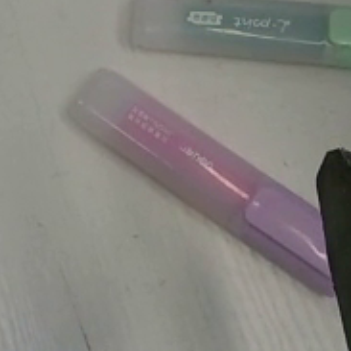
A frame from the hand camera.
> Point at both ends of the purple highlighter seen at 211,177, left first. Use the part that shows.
83,86 and 347,273
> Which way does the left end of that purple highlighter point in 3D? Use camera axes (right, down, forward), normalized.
[-0.81, -0.58, 0.10]
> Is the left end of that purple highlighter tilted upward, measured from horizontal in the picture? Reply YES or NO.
YES
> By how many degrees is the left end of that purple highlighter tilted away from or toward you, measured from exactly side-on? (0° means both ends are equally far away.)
4° away
